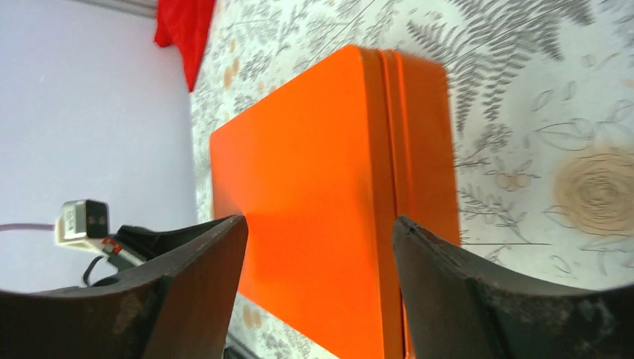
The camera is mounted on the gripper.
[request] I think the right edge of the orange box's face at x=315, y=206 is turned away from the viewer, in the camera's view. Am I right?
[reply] no
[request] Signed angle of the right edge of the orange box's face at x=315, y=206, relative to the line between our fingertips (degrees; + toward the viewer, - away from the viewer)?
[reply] 55
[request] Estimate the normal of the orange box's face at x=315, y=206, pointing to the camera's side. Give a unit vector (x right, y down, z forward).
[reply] [-0.83, 0.03, -0.56]
